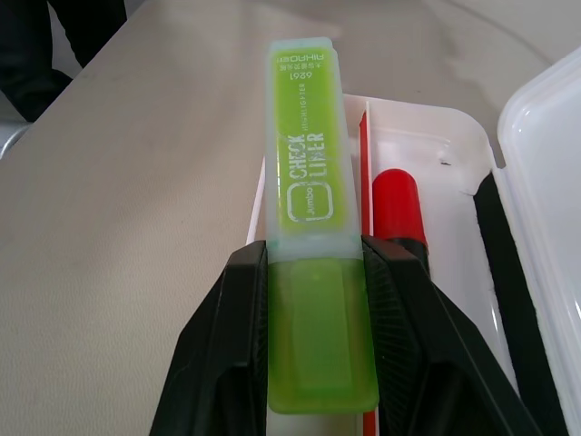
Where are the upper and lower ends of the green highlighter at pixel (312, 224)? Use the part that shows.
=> (300, 39) and (324, 413)
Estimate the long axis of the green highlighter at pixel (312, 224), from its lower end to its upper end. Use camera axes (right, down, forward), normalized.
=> [-0.03, -0.91, 0.41]
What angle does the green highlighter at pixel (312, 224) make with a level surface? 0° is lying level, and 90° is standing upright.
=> 8°.
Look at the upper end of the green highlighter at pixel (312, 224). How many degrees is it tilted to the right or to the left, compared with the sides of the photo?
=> To the left by 4°.
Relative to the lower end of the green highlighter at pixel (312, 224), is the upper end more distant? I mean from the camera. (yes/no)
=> Yes.
